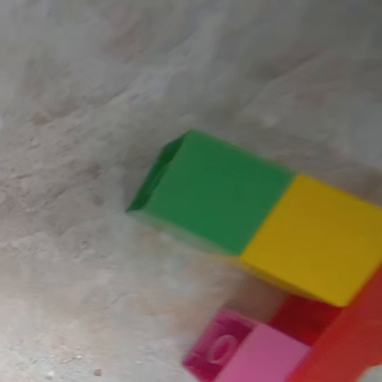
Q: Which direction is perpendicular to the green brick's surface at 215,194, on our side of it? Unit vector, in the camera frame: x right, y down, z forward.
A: [0.32, -0.01, -0.95]
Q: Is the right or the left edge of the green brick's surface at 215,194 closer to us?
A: Left
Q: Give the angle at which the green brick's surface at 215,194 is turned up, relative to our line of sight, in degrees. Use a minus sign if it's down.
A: 0
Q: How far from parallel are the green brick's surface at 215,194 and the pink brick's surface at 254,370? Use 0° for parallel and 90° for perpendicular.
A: 2 degrees
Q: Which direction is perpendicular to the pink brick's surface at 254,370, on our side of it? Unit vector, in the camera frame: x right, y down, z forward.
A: [0.33, -0.03, -0.94]
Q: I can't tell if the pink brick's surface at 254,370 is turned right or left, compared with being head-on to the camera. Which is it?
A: Right
